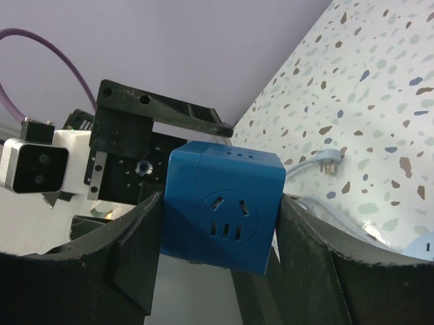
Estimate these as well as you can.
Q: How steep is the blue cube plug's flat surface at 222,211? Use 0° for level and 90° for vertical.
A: 63 deg
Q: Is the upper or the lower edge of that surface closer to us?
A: the upper edge
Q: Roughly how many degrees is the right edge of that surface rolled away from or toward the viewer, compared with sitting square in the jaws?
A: toward the viewer by 4 deg
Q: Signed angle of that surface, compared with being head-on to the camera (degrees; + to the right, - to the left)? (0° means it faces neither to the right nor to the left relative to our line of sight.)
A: -4
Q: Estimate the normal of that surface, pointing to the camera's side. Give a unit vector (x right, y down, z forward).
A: (-0.09, 0.18, -0.98)
